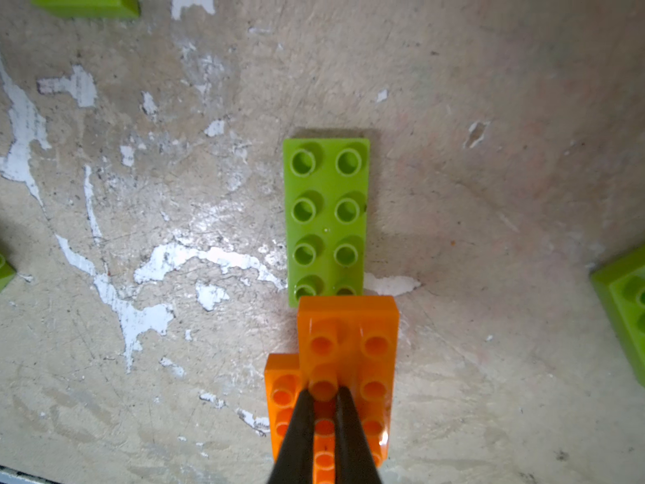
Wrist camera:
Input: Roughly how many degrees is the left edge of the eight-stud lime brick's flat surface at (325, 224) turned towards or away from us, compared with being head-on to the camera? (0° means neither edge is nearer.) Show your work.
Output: Normal (right, down, forward): x=-0.01, y=0.26, z=-0.97
Result: 0 degrees.
